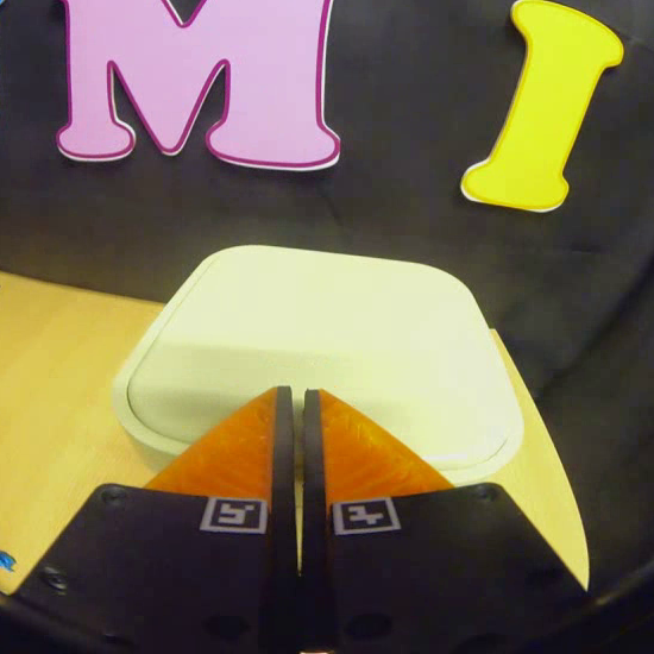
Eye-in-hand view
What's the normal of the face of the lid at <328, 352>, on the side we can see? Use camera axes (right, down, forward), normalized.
x=0.12, y=-0.76, z=-0.63
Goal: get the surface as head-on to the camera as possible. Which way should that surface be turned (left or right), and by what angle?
Turn it 10° left.
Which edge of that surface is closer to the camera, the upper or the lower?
Lower.
